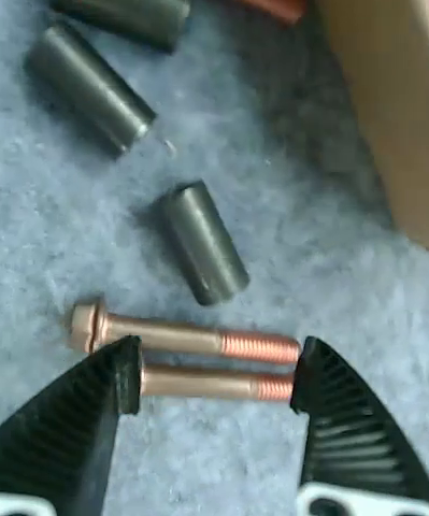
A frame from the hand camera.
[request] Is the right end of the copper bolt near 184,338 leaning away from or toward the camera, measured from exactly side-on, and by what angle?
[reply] 14° away from the camera
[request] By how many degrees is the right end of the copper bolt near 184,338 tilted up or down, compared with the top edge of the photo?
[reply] 8° down
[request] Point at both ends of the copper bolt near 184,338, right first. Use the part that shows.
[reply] 300,355 and 71,321
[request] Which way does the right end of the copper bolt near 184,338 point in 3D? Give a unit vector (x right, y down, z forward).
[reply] x=0.95, y=0.17, z=0.27
